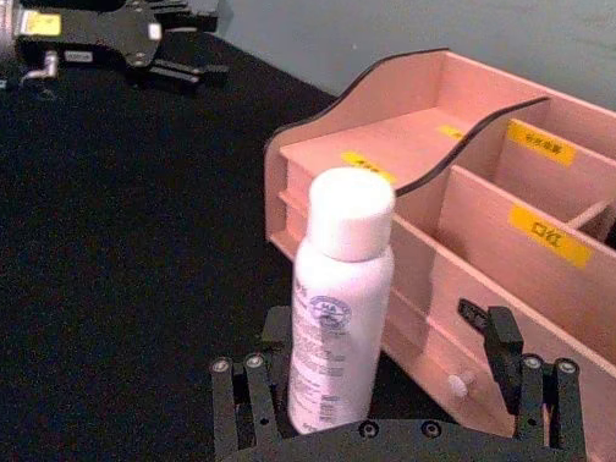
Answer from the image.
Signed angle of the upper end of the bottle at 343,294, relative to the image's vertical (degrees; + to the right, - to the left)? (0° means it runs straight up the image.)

7

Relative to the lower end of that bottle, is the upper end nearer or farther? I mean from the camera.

Nearer.

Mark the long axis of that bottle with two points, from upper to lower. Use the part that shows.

358,168 and 326,436

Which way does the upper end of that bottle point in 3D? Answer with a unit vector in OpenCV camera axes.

(0.06, -0.85, -0.53)

